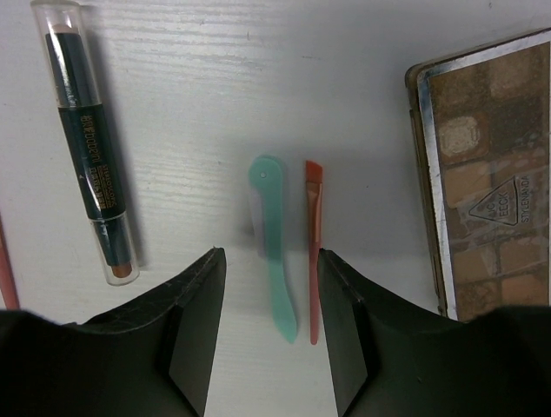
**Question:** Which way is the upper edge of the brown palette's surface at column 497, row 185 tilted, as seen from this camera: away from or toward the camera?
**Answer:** toward

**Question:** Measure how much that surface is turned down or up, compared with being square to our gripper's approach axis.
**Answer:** up by 25 degrees

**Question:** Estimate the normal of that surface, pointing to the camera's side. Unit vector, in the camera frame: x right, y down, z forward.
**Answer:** x=-0.04, y=0.41, z=-0.91

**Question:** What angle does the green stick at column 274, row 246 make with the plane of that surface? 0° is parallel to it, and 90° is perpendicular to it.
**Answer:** 0 degrees

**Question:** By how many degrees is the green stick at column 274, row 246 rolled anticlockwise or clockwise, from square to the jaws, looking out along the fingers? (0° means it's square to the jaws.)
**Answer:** anticlockwise by 6 degrees

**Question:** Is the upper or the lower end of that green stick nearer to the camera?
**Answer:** upper

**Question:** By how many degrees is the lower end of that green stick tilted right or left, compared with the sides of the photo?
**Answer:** right by 7 degrees

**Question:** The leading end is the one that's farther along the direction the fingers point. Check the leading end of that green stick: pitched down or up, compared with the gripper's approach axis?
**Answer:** up

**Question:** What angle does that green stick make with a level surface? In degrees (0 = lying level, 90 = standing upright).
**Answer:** 0 degrees

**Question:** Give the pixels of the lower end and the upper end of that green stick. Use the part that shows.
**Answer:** column 286, row 343 and column 263, row 155

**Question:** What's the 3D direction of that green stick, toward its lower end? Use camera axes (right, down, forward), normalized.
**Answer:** x=0.11, y=0.91, z=0.41

